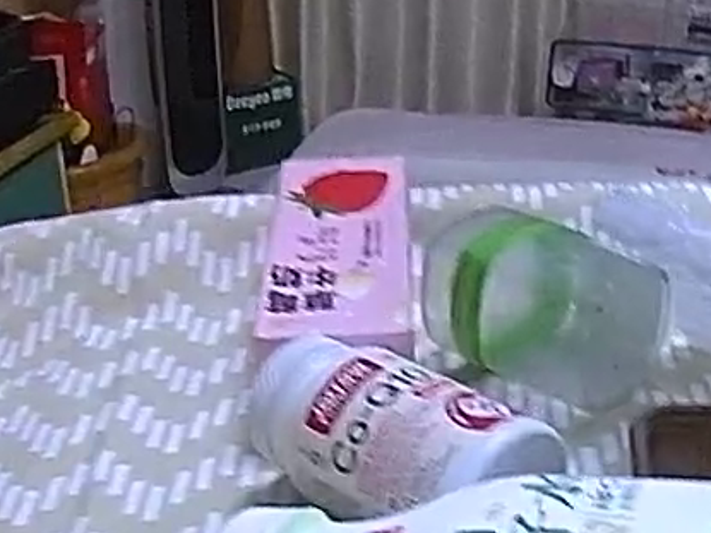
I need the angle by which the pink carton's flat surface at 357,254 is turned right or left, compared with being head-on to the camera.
left by 4 degrees

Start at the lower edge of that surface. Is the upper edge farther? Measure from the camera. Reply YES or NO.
YES

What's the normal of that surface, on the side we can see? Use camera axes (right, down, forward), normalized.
[-0.03, -0.85, -0.53]

